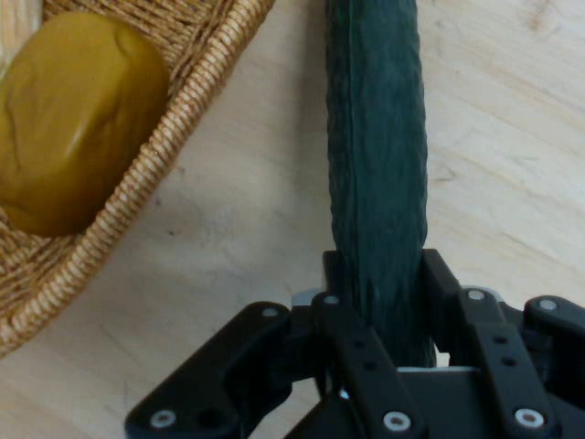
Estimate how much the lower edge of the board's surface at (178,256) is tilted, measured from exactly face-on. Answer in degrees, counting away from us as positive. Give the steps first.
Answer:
Normal (right, down, forward): [-0.01, -0.18, -0.98]
Result: -7
